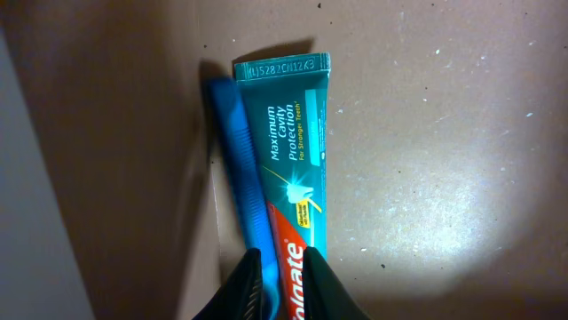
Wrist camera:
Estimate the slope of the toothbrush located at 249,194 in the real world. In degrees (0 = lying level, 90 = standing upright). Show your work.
Ends: upper 219,78; lower 280,316
Axis, lower to upper (right, down, forward): x=-0.20, y=-0.95, z=-0.24
Up: x=-0.01, y=0.34, z=-0.94
Result: 6 degrees

